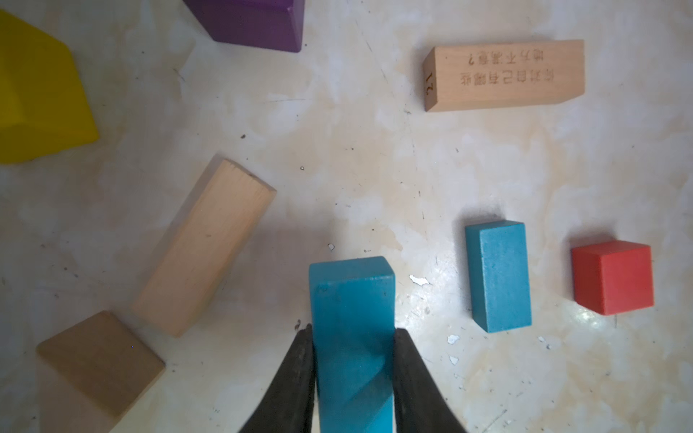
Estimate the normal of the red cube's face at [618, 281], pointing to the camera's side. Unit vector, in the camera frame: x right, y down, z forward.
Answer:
[0.03, 0.05, -1.00]
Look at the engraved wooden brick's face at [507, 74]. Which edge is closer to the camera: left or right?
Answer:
Left.
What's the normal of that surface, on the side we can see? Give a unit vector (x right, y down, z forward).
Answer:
[0.09, 0.11, -0.99]
